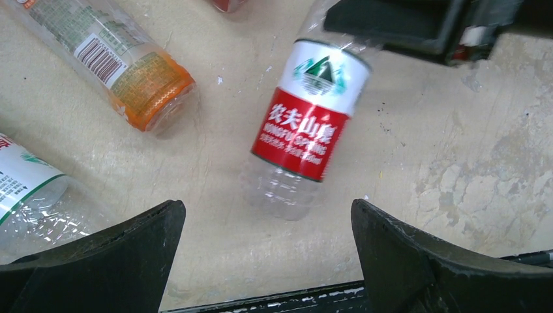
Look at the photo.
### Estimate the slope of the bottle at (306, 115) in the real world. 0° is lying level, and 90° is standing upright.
15 degrees.

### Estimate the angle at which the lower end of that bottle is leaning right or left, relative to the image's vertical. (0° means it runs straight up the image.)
Left by 22 degrees.

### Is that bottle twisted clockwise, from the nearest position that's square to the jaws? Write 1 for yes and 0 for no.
1

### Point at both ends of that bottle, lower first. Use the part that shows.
(267, 212) and (350, 4)

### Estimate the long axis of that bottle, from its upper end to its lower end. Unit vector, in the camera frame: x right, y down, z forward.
x=-0.36, y=0.92, z=0.14

